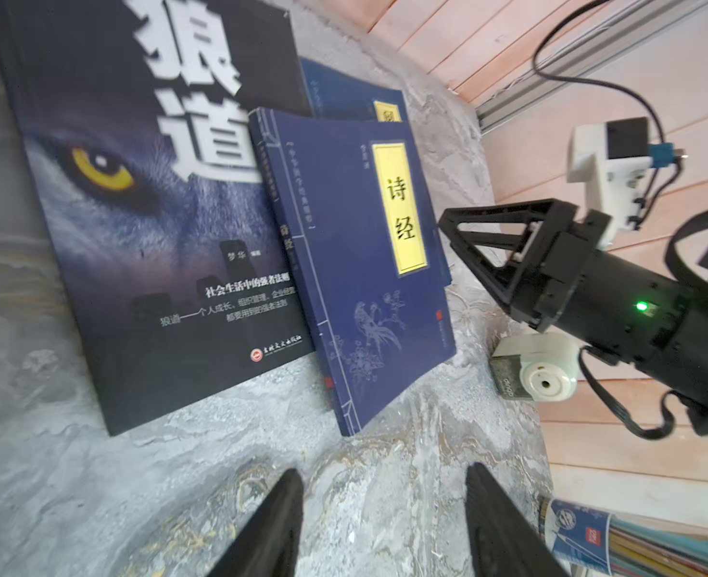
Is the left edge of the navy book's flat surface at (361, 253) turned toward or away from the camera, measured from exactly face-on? Toward.
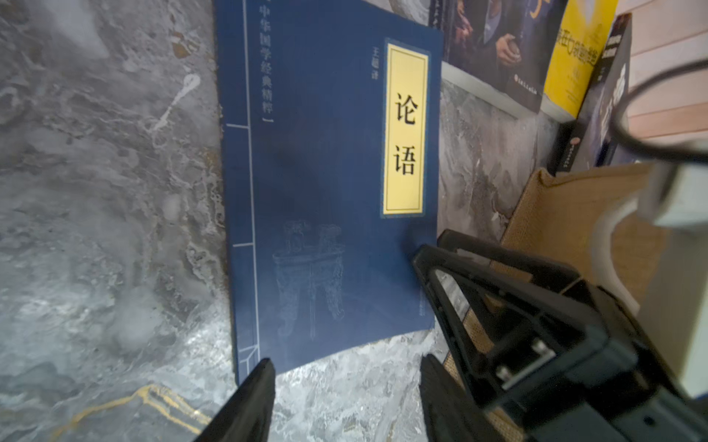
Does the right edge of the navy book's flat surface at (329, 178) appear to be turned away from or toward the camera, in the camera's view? Away.
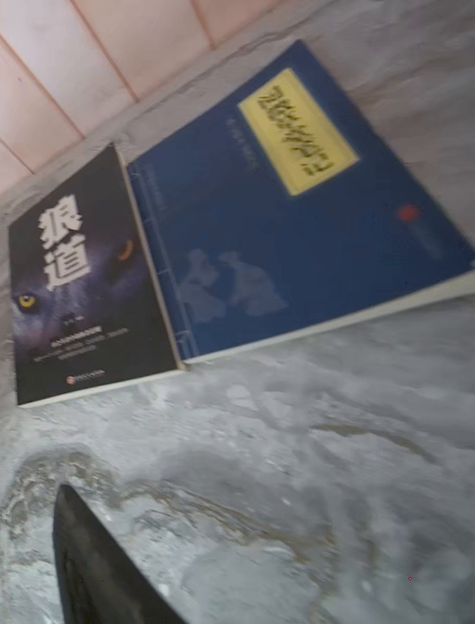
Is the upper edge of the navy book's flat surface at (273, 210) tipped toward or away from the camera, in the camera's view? Away.
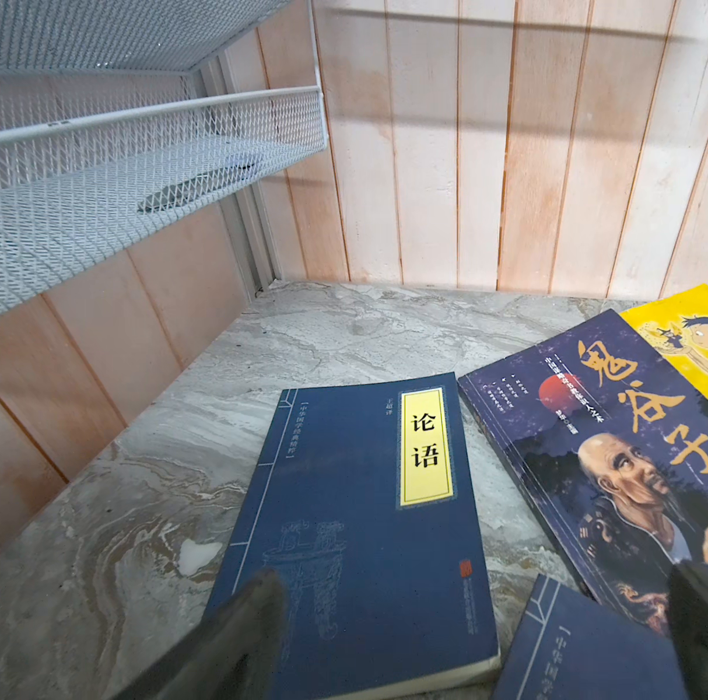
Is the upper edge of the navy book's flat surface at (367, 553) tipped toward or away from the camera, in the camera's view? Away.
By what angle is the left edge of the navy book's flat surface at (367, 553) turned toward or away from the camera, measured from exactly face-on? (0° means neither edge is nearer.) Away by 12 degrees.
